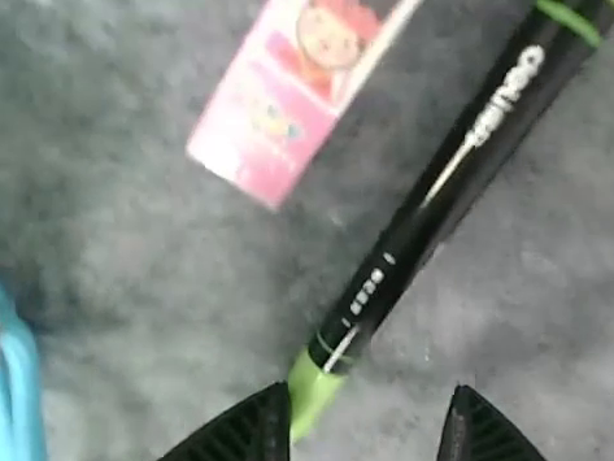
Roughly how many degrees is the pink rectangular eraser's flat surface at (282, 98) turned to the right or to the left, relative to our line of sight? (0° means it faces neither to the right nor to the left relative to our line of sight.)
Left by 8°
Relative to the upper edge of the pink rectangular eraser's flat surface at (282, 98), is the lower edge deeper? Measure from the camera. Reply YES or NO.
YES
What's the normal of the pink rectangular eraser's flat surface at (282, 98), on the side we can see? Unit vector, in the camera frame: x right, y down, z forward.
(-0.10, 0.37, -0.92)
